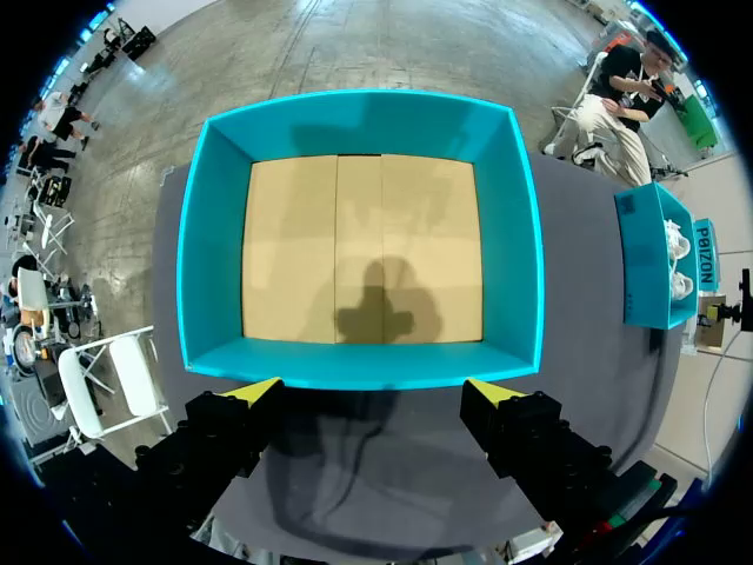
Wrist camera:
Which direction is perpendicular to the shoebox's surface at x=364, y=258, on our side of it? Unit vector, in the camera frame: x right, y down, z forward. (0.02, -0.01, -1.00)
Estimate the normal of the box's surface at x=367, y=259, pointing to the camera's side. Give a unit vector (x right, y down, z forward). (0.02, -0.01, -1.00)
